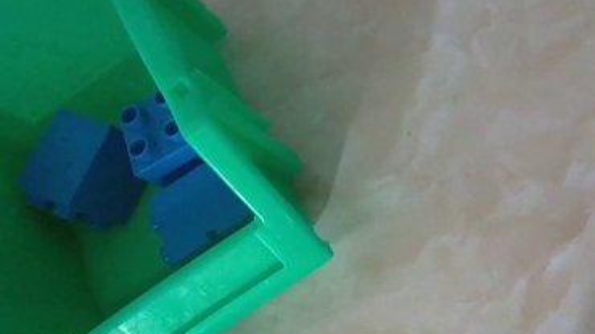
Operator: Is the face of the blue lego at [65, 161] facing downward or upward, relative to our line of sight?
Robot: upward
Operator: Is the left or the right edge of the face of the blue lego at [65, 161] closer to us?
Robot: the right edge
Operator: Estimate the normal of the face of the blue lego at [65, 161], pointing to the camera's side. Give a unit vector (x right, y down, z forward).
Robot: [-0.48, -0.33, -0.81]
